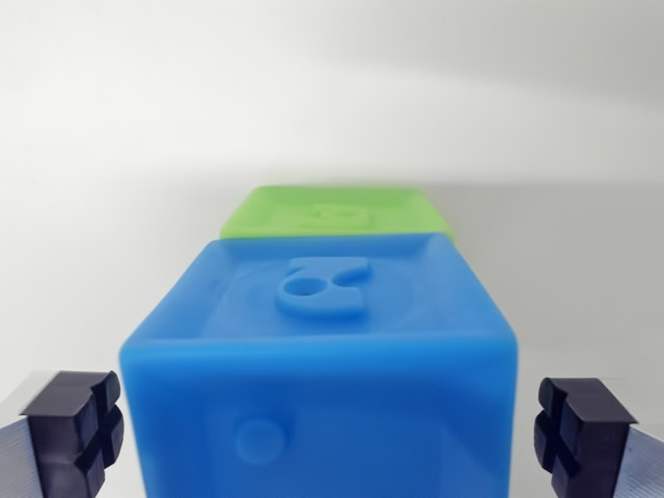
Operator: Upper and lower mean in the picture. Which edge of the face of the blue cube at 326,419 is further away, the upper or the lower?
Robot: The lower edge.
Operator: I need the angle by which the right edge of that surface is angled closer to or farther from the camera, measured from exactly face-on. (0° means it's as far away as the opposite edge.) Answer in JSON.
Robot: {"direction": "farther", "degrees": 1}
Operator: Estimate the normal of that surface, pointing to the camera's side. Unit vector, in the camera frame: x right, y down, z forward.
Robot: x=0.01, y=0.33, z=-0.94
